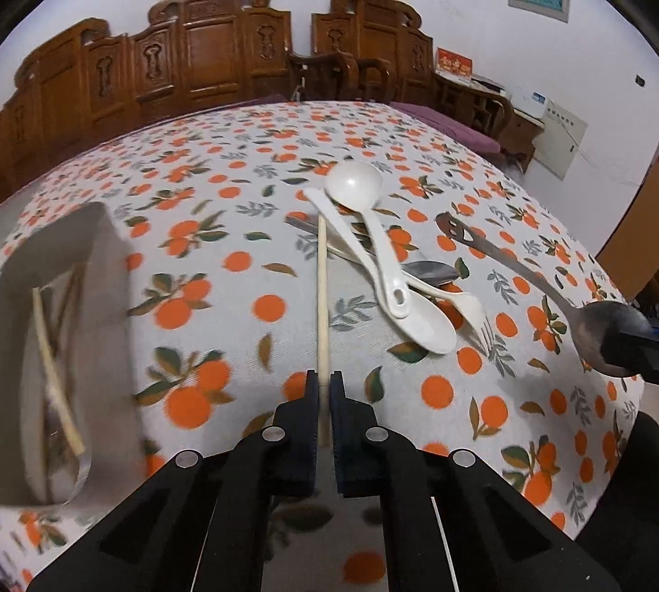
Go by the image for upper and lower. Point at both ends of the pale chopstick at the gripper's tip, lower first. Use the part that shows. column 324, row 446 and column 321, row 215
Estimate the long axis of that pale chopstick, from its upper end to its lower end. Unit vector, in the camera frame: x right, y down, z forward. (0.03, 0.76, -0.65)
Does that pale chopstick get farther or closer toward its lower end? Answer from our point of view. closer
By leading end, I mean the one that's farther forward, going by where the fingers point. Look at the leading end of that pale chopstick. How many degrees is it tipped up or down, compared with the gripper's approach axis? 37° up
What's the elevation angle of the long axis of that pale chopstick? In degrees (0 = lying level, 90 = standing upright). 2°
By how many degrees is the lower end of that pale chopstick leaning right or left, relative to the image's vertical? 1° right
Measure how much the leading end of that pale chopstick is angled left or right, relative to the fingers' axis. 1° left
